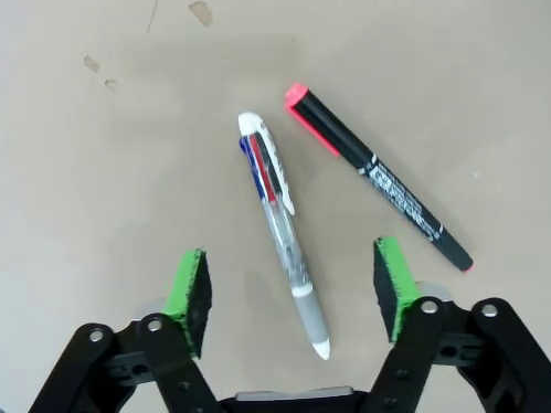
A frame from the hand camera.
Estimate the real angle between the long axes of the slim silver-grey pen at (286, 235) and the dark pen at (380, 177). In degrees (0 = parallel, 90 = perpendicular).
32 deg
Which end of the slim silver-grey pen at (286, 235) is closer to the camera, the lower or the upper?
upper
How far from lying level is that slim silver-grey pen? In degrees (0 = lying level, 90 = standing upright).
1 deg
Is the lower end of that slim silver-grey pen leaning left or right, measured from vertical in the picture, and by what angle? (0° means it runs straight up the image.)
17 deg right
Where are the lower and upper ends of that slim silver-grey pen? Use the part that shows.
(324, 360) and (248, 111)
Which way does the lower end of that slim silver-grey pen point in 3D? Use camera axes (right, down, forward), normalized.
x=0.27, y=0.89, z=0.38
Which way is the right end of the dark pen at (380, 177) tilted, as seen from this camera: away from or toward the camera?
away
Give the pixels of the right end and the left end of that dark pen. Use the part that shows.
(470, 268) and (288, 90)
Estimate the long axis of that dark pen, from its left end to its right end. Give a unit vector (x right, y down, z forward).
x=0.74, y=0.64, z=0.22
